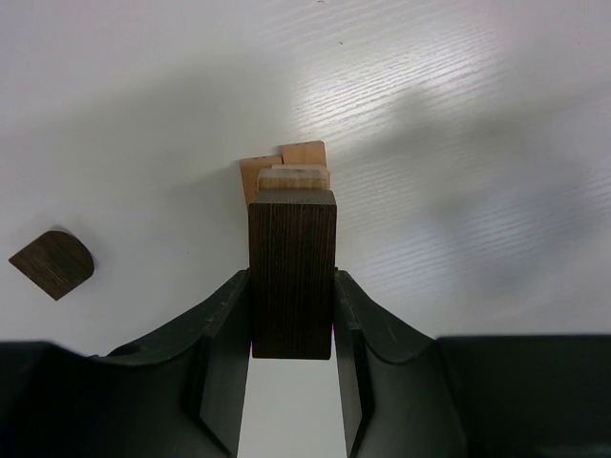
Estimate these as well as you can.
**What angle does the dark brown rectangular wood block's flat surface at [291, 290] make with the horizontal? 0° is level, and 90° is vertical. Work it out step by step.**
Normal (right, down, forward): (0.02, 0.17, -0.99)
Up: (0.07, 0.29, -0.95)
Result: 8°

